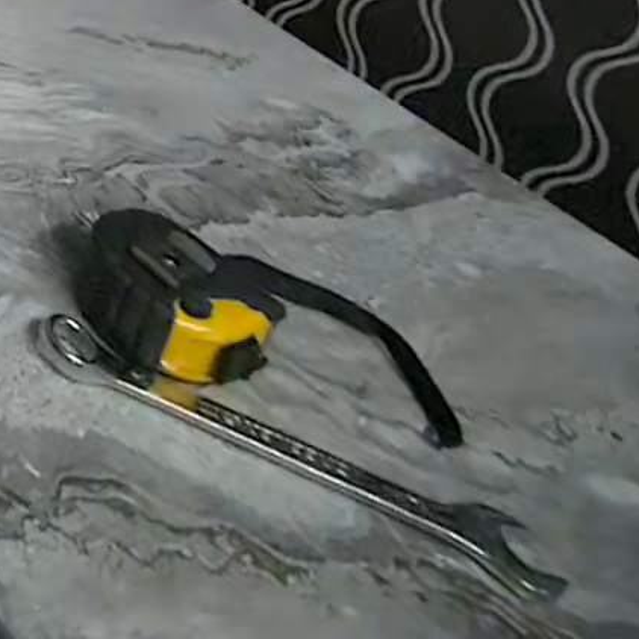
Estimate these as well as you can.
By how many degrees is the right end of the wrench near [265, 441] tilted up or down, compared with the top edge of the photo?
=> 24 deg down
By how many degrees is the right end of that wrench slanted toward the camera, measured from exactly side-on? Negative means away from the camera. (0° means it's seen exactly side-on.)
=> -25
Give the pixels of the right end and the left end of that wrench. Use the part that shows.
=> [565, 574] and [34, 339]
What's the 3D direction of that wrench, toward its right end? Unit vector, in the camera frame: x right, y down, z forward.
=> (0.87, 0.23, 0.44)
